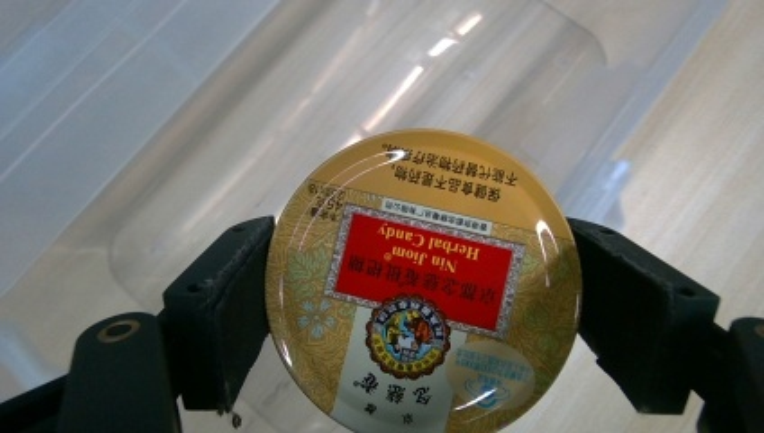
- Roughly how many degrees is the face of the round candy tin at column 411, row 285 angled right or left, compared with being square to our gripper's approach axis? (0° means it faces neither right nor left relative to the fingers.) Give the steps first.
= Normal (right, down, forward): x=-0.03, y=-0.08, z=-1.00
Fingers: x=0.00, y=-0.30, z=0.95
Result: 2° left.
